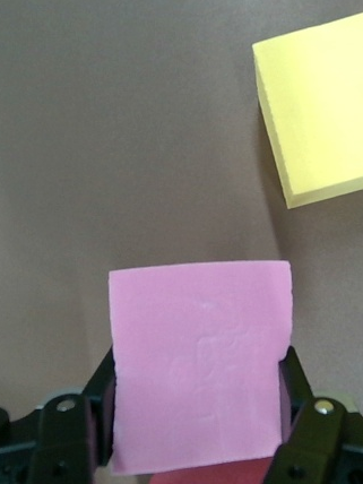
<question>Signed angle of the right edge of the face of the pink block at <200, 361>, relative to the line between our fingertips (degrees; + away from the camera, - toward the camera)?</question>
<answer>8</answer>
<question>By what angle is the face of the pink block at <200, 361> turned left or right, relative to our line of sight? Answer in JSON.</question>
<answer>{"direction": "right", "degrees": 4}</answer>
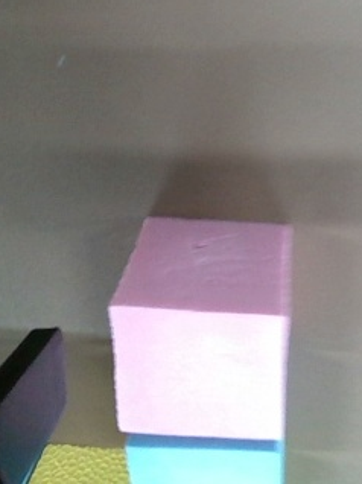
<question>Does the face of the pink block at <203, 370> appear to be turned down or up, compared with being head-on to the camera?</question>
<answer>down</answer>
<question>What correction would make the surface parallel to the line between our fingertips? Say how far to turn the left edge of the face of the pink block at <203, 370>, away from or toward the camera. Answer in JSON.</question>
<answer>{"turn": "toward", "degrees": 2}</answer>
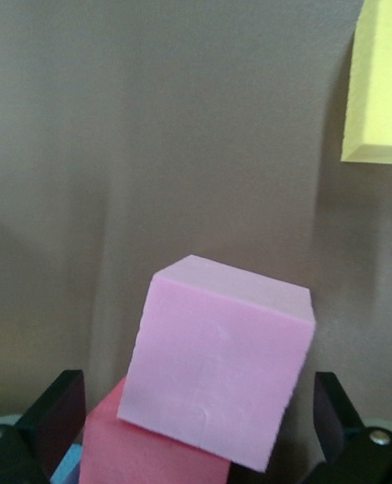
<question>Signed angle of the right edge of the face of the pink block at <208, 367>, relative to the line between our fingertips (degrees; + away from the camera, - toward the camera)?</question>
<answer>-9</answer>
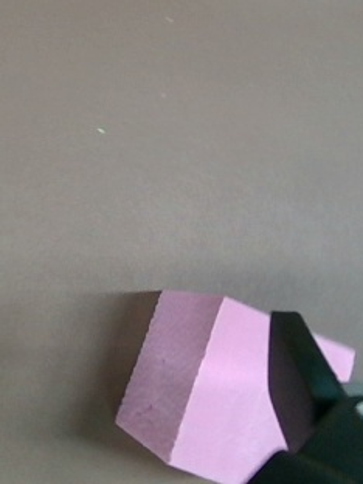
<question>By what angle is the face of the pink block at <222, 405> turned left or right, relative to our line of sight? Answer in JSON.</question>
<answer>{"direction": "right", "degrees": 26}</answer>
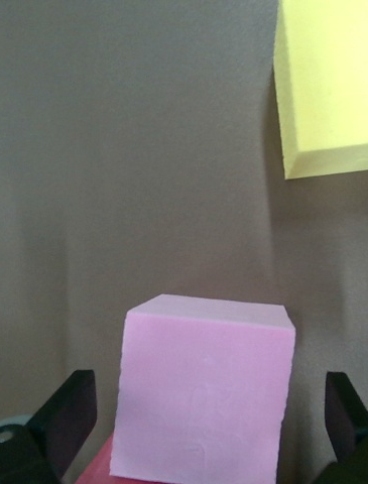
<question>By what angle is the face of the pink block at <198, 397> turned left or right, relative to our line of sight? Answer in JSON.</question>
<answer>{"direction": "left", "degrees": 7}</answer>
